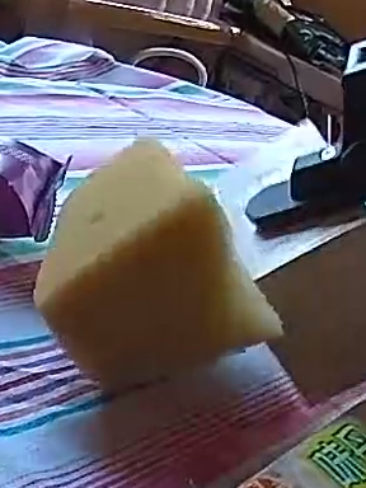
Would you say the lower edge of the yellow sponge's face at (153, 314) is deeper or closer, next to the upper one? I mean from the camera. Deeper
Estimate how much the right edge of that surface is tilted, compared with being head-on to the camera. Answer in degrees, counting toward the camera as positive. -3
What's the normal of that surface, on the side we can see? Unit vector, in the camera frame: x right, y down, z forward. (0.09, 0.43, -0.90)
